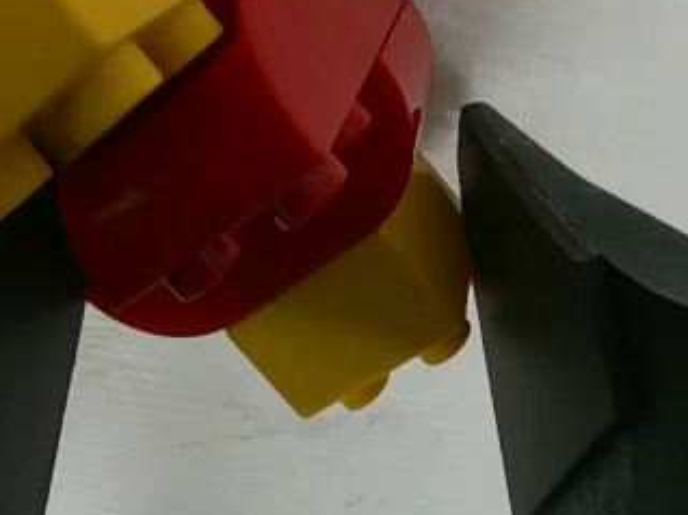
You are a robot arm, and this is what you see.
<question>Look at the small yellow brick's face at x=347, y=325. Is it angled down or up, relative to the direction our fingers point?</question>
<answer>up</answer>
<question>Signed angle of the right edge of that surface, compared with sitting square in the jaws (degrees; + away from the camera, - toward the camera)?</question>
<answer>-6</answer>
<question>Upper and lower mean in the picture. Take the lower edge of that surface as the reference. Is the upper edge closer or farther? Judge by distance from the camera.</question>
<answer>closer</answer>
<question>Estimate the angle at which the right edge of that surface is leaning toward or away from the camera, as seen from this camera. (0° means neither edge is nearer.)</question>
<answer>toward by 6°</answer>
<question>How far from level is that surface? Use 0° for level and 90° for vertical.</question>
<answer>19°</answer>
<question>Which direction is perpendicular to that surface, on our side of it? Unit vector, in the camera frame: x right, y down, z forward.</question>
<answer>(-0.08, 0.50, -0.86)</answer>
